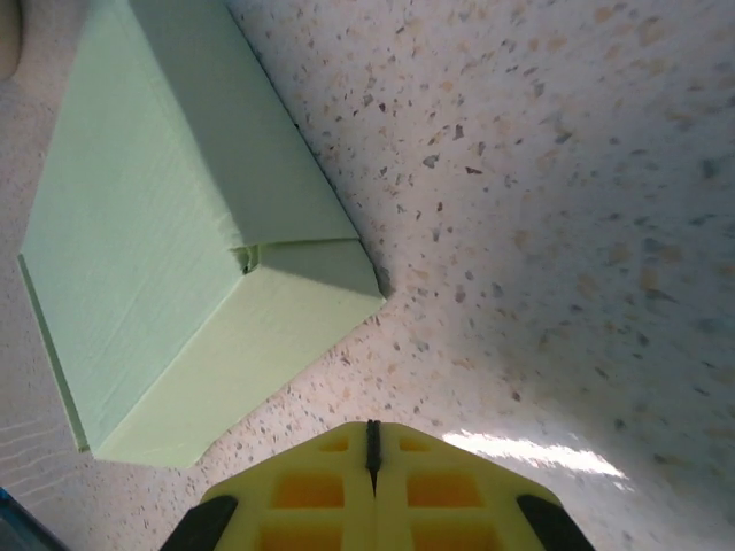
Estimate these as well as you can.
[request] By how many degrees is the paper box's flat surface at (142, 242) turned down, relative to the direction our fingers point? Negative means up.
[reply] -18
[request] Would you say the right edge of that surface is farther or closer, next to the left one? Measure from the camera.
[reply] Closer
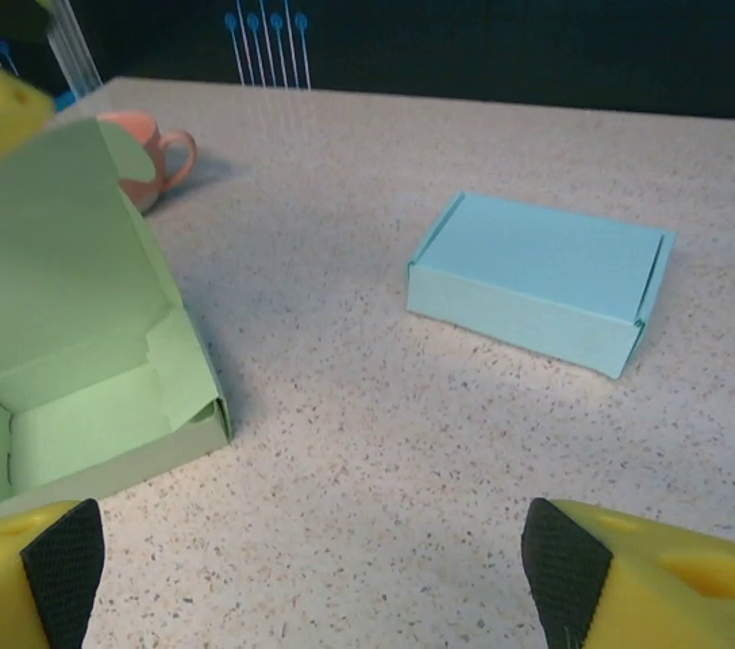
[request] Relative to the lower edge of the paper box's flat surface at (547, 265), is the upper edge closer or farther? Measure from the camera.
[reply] Farther
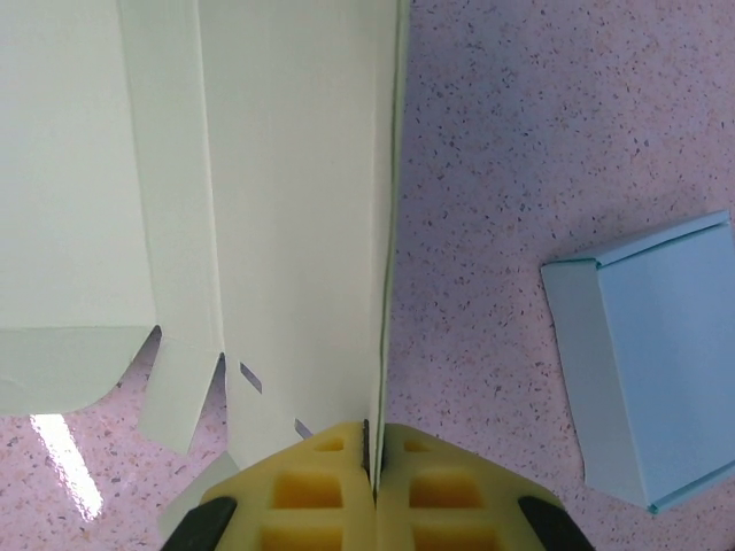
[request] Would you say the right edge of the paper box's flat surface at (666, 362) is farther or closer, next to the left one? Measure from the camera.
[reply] Farther
